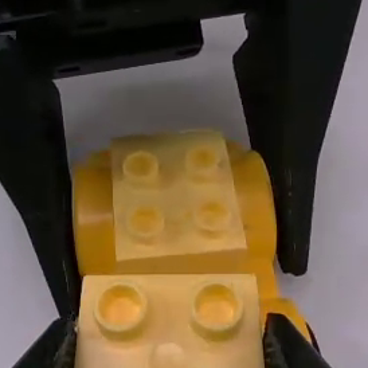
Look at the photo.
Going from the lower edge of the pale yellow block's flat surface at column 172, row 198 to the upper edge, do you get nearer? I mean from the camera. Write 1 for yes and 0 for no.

0

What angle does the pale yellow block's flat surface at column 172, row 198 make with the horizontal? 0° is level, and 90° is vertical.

3 degrees.

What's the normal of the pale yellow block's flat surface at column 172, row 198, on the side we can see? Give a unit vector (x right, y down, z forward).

[-0.04, -0.55, -0.84]

